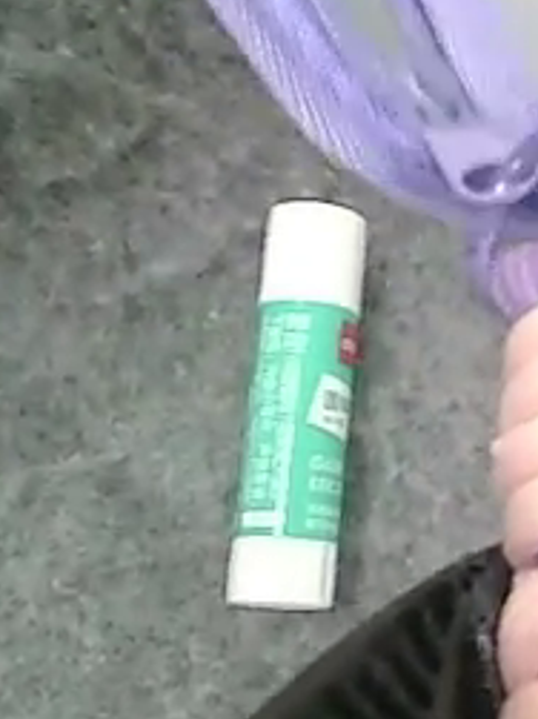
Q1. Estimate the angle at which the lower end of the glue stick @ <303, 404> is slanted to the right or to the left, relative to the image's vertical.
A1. left by 6 deg

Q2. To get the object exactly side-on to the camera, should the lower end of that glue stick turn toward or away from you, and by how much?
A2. turn it away from me by 12 deg

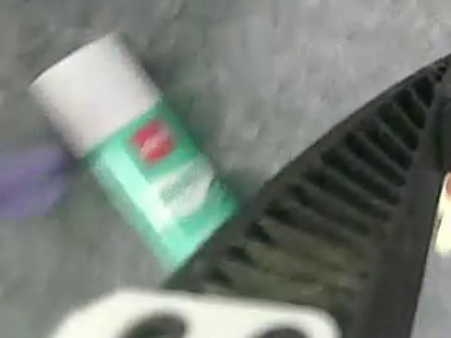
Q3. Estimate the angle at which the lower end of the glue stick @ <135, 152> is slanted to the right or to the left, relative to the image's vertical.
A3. right by 36 deg

